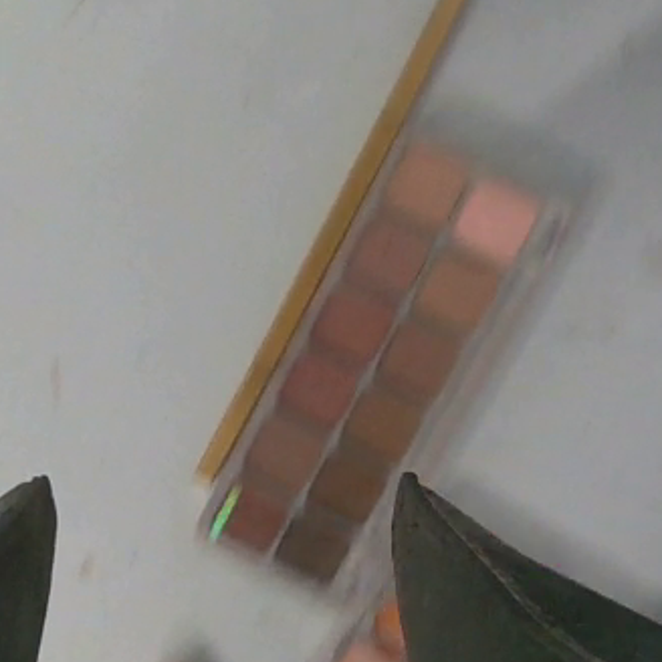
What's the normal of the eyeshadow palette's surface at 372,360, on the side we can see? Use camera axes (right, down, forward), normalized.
(0.02, 0.08, -1.00)

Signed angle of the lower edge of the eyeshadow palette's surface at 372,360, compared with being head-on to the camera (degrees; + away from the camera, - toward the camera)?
7

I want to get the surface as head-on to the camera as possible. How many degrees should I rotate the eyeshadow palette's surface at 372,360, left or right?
turn it 4 degrees left

